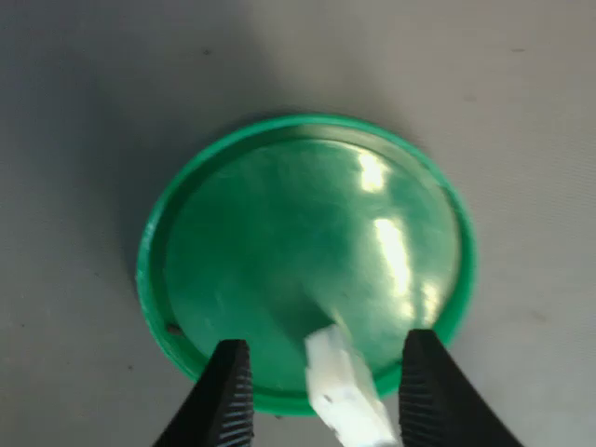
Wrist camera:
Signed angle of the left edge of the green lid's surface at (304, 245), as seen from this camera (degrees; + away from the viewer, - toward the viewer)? -7
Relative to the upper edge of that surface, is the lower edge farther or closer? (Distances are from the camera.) farther
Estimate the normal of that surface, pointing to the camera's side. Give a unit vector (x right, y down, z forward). (0.09, 0.37, -0.92)
